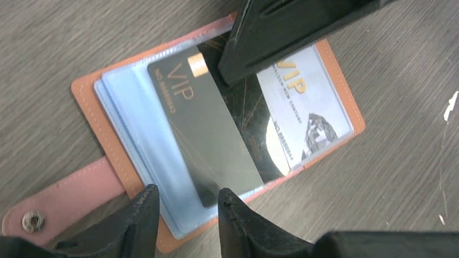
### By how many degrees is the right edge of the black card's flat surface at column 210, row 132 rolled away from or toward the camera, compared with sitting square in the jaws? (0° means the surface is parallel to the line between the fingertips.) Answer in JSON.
{"direction": "away", "degrees": 12}

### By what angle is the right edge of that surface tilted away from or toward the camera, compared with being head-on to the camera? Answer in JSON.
{"direction": "away", "degrees": 16}

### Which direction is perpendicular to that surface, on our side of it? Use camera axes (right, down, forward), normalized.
x=0.33, y=-0.11, z=-0.94

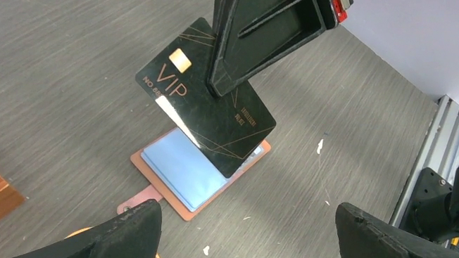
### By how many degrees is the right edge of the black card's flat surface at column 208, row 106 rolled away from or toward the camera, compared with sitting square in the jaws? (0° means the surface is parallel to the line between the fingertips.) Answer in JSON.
{"direction": "away", "degrees": 32}

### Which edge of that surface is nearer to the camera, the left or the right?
left

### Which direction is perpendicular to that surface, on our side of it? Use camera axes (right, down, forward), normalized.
x=0.46, y=0.05, z=-0.89

